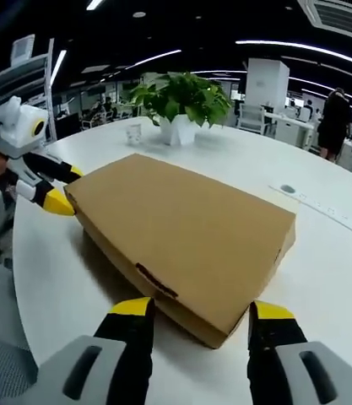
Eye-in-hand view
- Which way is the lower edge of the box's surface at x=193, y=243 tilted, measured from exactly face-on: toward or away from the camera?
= Toward the camera
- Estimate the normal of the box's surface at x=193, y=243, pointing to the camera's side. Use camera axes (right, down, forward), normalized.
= [-0.07, -0.82, -0.57]
